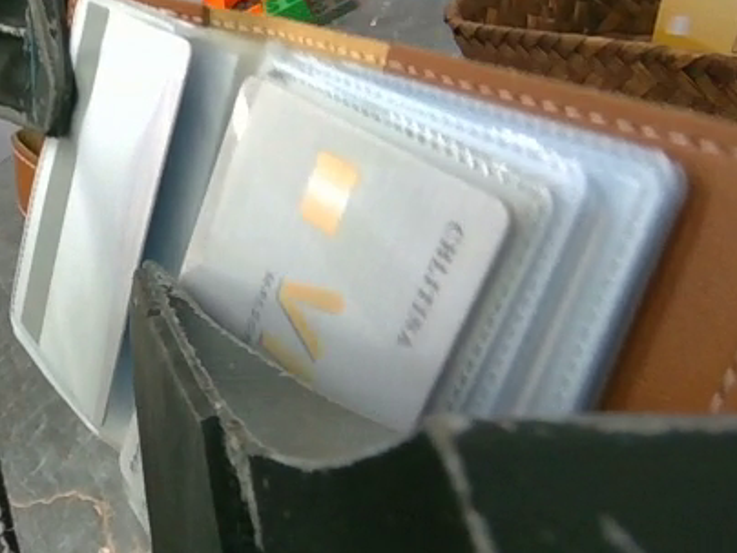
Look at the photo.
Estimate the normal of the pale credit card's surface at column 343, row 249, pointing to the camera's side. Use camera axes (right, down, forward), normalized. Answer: (-0.62, 0.00, -0.78)
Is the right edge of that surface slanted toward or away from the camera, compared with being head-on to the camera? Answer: Toward the camera
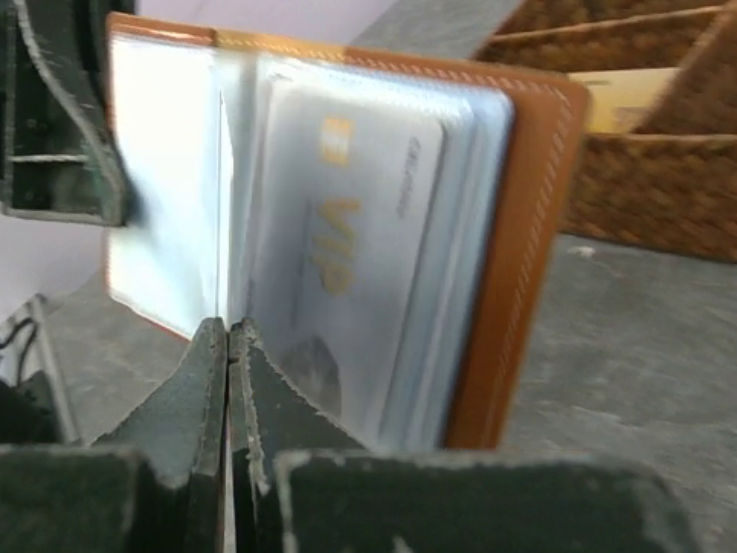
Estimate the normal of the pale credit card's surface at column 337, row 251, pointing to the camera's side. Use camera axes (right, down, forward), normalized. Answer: (-0.53, 0.26, -0.81)
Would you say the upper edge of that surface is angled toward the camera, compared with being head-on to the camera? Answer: Yes
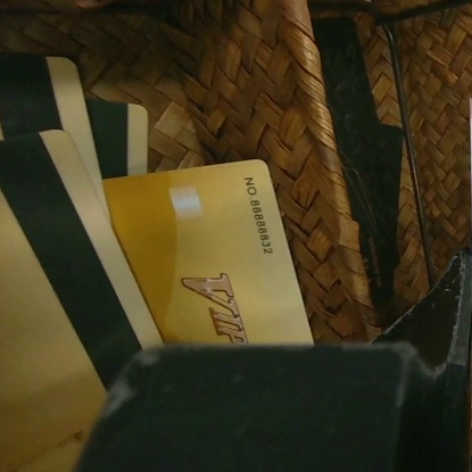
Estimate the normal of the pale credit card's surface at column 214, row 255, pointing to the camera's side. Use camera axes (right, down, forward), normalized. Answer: (-0.43, 0.36, -0.83)
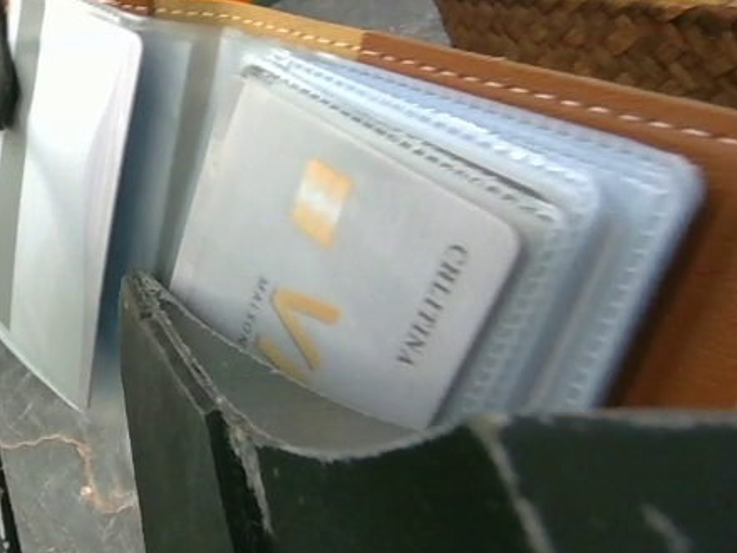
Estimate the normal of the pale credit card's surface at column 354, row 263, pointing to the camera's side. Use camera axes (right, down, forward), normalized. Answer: (-0.49, 0.12, -0.87)
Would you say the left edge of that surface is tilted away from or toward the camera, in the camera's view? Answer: Away from the camera
